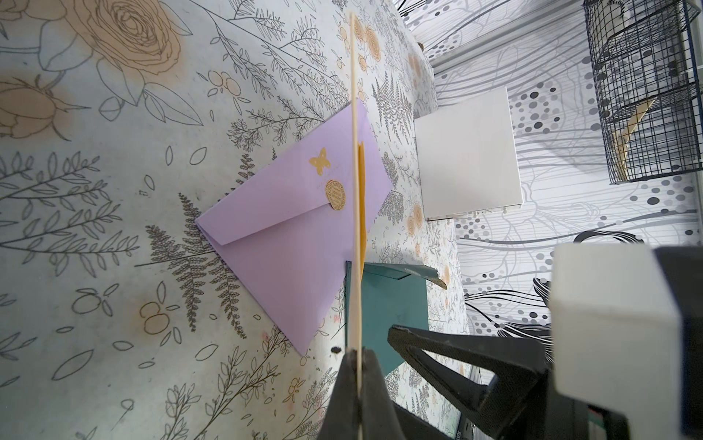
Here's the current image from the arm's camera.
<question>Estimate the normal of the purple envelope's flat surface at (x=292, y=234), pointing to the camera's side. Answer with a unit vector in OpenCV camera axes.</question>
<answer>[0.83, -0.12, -0.55]</answer>
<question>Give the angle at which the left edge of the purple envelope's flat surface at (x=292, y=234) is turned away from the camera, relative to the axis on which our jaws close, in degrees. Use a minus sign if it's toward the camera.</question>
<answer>-57</answer>
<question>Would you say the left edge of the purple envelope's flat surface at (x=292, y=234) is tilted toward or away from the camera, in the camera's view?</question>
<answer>toward the camera</answer>
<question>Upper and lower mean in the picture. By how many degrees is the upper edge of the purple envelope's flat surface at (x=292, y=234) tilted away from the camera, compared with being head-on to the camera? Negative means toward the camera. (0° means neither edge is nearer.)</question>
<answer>6</answer>
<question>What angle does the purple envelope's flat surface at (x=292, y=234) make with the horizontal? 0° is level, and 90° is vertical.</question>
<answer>0°</answer>
